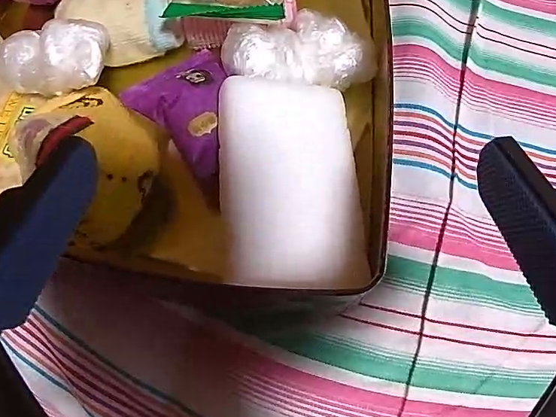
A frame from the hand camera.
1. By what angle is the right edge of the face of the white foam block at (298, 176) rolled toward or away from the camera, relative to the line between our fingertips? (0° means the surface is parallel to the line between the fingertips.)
3 deg away from the camera.
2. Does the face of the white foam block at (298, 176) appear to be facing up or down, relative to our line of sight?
Up.
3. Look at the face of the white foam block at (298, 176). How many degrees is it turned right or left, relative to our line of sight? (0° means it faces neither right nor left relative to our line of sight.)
6 deg right.
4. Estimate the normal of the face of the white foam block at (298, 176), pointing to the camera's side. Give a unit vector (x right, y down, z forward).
[0.06, -0.34, -0.94]
